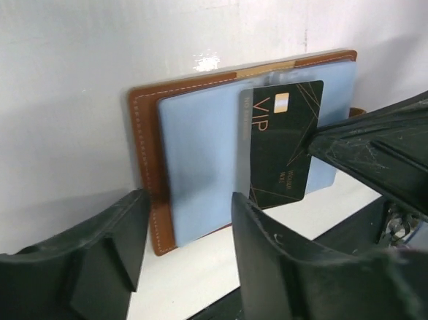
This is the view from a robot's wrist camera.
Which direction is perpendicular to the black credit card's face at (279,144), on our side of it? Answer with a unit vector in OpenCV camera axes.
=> (0.37, 0.44, -0.81)
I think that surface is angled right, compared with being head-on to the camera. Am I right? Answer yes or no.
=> Yes
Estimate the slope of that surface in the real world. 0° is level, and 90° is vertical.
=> 11 degrees
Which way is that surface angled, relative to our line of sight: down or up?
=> Down
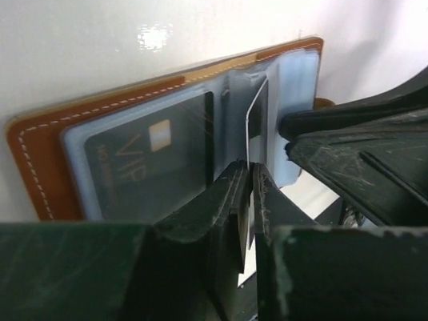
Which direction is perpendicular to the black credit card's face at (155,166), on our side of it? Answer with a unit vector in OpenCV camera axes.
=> (0.67, 0.43, -0.61)
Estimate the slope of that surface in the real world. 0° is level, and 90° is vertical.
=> 1 degree
